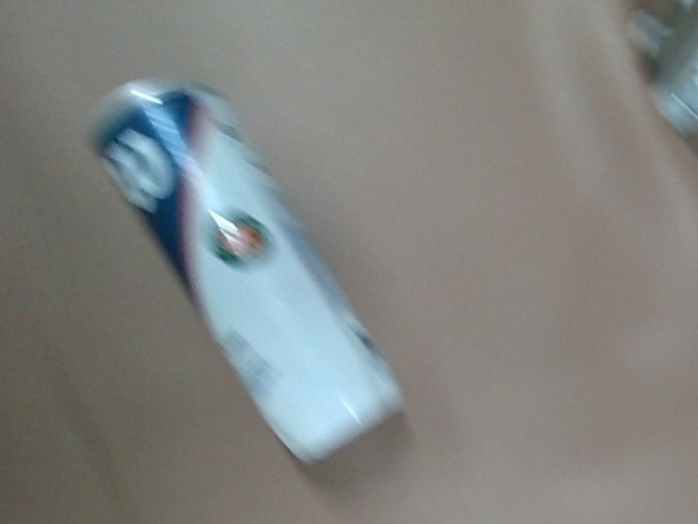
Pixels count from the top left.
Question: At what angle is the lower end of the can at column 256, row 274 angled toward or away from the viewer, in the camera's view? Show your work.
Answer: Ends: lower column 355, row 437; upper column 137, row 80
Axis, upper to lower (right, down, forward): [0.49, 0.87, -0.09]
Result: toward by 8 degrees

